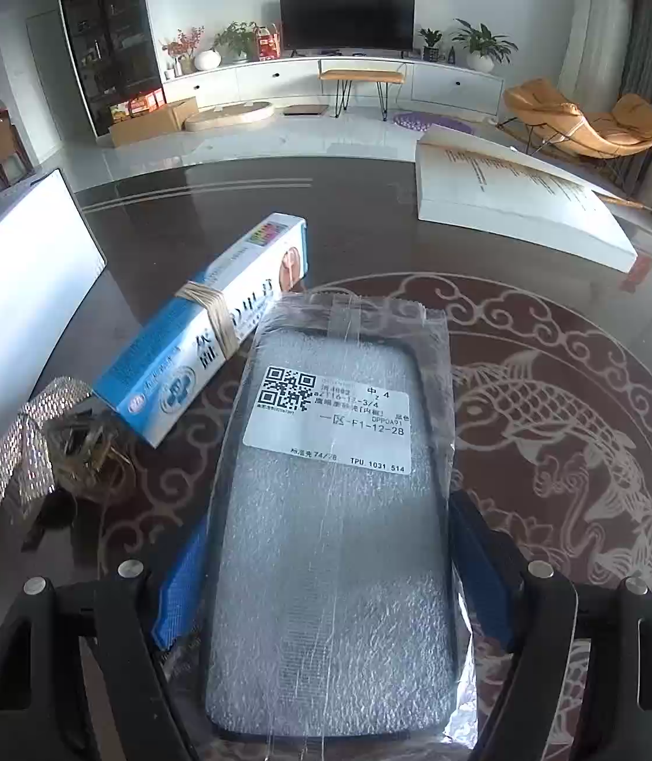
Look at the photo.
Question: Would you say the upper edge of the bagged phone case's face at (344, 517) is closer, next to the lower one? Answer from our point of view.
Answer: No

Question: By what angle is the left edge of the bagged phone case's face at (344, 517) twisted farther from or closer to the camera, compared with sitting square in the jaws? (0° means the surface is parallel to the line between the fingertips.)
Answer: 3 degrees closer

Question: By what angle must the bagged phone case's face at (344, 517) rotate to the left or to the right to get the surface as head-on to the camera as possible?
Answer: Turn it 5 degrees left

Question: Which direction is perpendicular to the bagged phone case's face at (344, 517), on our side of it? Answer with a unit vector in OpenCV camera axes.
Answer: x=0.05, y=-0.62, z=-0.78

